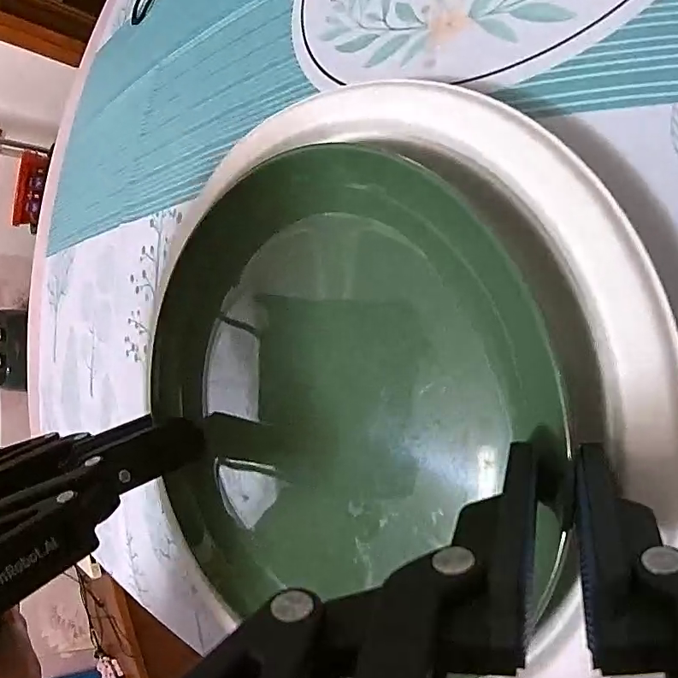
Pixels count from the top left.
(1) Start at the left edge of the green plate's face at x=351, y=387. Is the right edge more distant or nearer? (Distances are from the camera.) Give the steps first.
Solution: Normal (right, down, forward): (-0.66, -0.02, -0.75)
Result: nearer
